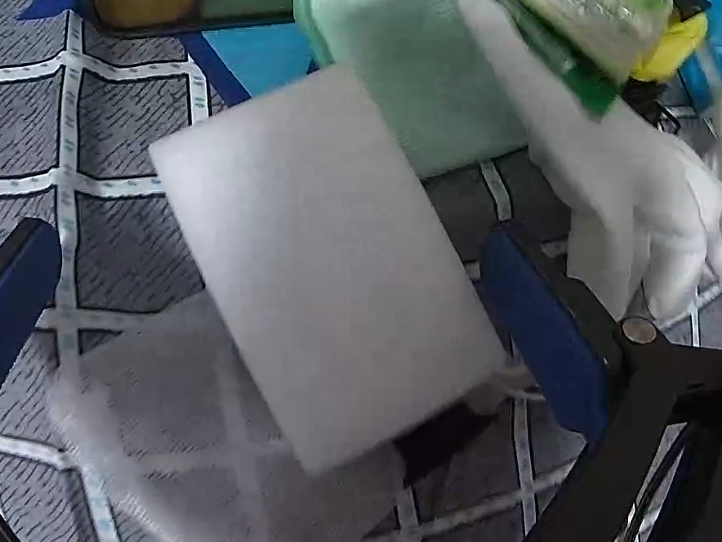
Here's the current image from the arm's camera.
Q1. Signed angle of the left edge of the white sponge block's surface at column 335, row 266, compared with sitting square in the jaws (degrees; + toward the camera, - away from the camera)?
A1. 1

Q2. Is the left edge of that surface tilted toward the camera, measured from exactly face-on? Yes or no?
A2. yes

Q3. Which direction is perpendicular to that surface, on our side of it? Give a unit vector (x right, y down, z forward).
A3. [0.21, 0.02, -0.98]

